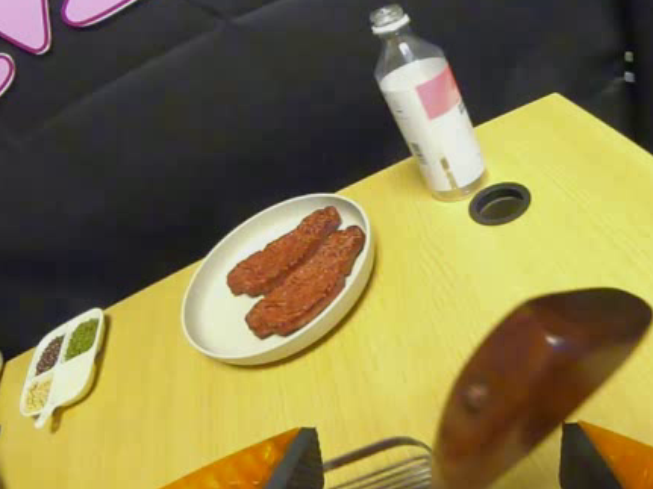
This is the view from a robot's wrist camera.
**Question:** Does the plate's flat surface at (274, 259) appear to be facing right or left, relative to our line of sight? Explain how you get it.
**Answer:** Normal (right, down, forward): (-0.49, -0.62, -0.62)
Result: left

